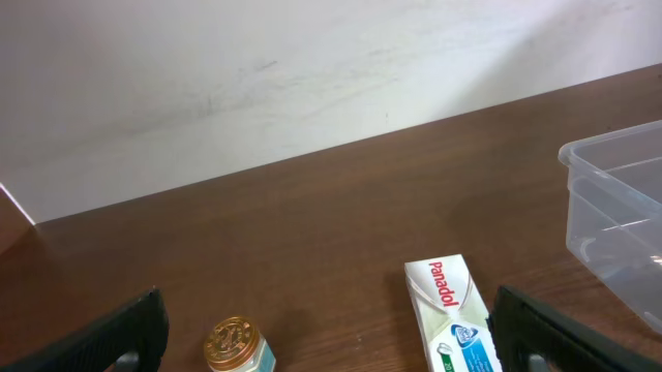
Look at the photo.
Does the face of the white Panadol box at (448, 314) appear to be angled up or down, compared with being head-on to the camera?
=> up
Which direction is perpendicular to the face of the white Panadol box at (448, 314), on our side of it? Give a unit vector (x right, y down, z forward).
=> [-0.22, -0.84, -0.50]
